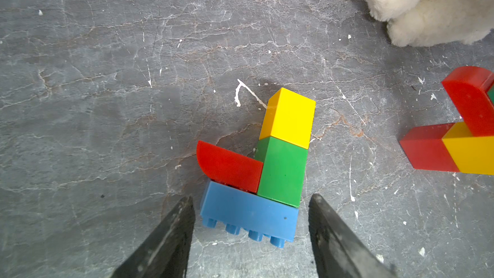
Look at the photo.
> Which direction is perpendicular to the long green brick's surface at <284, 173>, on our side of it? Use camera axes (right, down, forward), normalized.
[0.23, -0.10, -0.97]
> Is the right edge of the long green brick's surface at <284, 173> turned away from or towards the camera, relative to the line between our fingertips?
away
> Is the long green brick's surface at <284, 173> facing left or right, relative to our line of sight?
right
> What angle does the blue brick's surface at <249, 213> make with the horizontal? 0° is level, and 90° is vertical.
3 degrees
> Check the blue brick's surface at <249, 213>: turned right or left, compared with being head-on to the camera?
right
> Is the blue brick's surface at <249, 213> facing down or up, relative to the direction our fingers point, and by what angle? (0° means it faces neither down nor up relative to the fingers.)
41 degrees up
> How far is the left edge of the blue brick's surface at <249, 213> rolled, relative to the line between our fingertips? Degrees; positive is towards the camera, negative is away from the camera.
14
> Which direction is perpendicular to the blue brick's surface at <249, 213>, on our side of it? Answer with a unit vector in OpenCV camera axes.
[0.22, -0.07, -0.97]
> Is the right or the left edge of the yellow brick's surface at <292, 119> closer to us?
left
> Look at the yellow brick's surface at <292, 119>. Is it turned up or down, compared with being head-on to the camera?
up
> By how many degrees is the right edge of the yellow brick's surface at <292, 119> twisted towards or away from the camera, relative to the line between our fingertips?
14 degrees away
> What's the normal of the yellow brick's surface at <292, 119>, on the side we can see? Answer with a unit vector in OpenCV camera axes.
[0.22, -0.10, -0.97]
